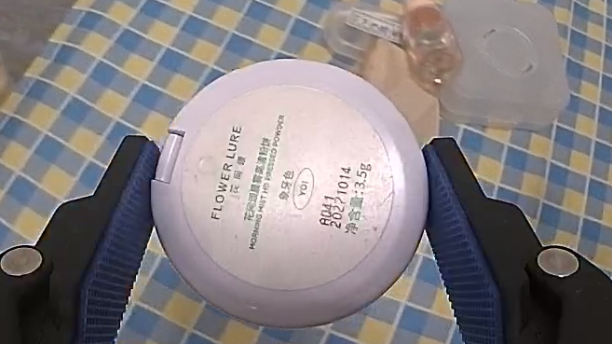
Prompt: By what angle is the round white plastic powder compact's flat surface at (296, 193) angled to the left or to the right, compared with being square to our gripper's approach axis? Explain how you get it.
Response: Normal (right, down, forward): x=0.05, y=-0.19, z=-0.98
Fingers: x=-0.04, y=-0.53, z=0.85
Result: 0°

